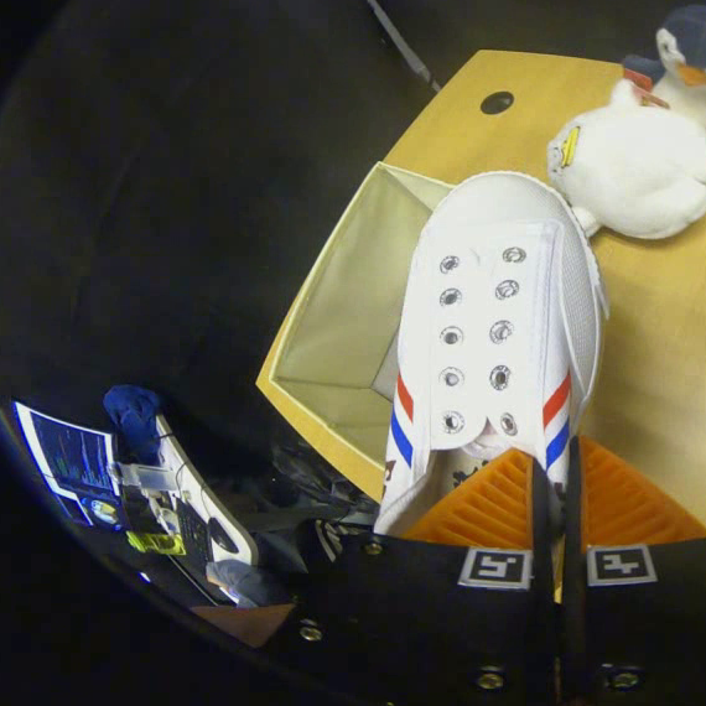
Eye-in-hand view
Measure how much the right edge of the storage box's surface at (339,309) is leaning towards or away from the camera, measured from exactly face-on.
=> Away from the camera by 40°.
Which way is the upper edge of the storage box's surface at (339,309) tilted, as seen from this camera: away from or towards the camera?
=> Towards the camera.
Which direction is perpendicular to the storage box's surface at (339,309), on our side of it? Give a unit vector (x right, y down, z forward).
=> x=0.64, y=0.40, z=-0.66
